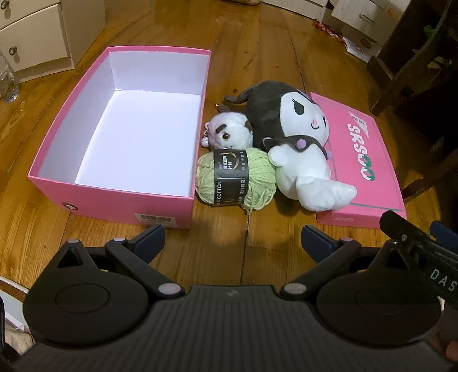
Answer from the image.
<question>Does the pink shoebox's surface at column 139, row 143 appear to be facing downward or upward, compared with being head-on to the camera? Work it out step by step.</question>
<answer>Normal (right, down, forward): x=0.19, y=-0.44, z=-0.88
Result: upward</answer>
